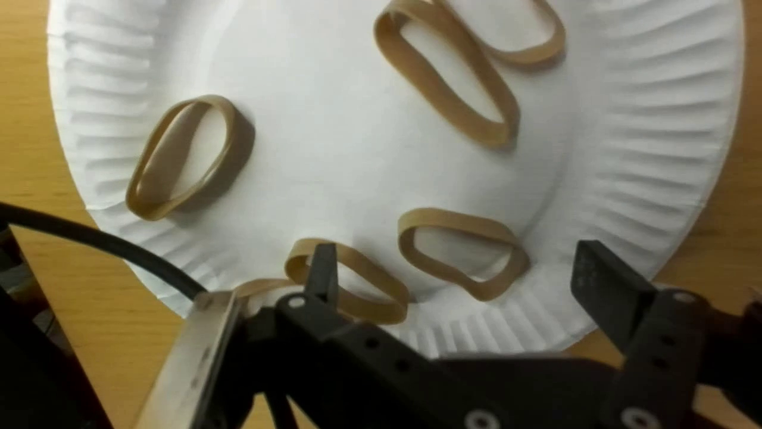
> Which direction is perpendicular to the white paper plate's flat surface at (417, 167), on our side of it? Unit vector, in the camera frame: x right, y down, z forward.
x=-0.10, y=0.44, z=-0.89
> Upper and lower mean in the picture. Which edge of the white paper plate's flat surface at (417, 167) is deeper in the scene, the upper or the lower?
the lower edge
